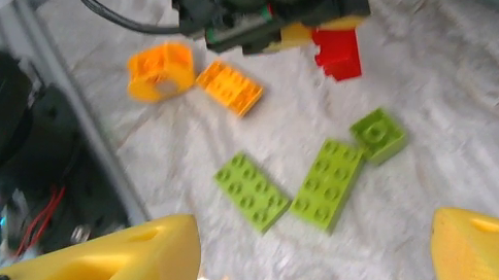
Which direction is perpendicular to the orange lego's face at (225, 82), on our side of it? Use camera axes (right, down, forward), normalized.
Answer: (-0.35, -0.33, -0.88)
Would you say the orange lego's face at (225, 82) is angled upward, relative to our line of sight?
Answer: Yes
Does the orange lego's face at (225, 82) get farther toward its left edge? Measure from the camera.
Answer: Yes
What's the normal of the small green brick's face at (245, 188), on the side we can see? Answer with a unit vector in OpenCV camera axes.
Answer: (-0.32, -0.40, -0.86)
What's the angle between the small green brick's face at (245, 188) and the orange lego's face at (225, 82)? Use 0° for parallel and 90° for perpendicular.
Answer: 5°
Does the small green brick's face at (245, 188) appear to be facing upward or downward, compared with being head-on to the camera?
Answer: Up
